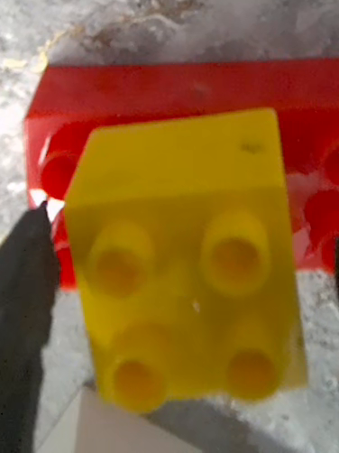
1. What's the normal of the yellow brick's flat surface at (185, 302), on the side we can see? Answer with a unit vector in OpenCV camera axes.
[-0.07, 0.46, -0.88]
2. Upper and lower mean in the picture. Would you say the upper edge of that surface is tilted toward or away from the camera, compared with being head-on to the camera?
Toward.
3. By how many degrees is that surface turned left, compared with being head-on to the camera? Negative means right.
3
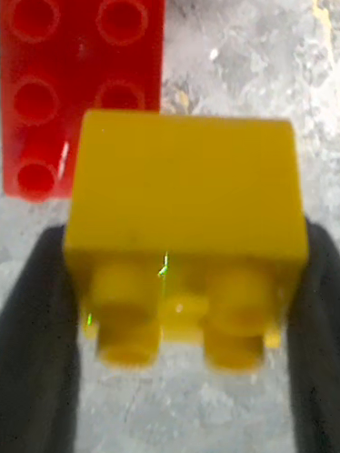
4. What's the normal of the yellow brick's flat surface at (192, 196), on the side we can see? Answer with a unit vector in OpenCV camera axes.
[0.00, -0.42, -0.91]
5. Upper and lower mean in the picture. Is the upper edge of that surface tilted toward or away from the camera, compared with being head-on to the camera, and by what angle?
27 degrees away.
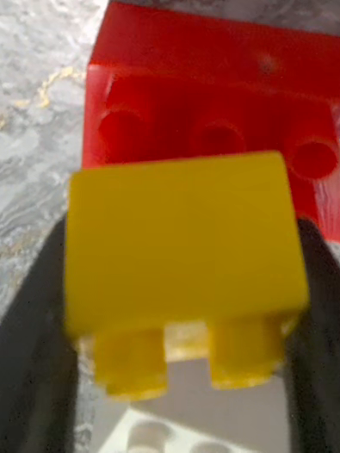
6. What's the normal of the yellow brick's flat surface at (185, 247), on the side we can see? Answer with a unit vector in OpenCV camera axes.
[0.08, -0.24, -0.97]
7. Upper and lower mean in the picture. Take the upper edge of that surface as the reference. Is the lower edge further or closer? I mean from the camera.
Closer.
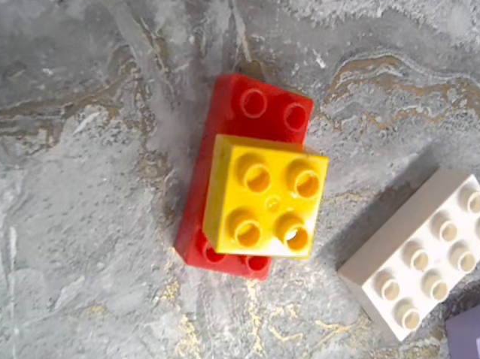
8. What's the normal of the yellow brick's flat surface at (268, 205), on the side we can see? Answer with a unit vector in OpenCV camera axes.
[0.25, 0.16, -0.96]
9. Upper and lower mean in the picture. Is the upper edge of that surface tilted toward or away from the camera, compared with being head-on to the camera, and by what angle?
12 degrees toward.
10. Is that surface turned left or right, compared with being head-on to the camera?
Right.
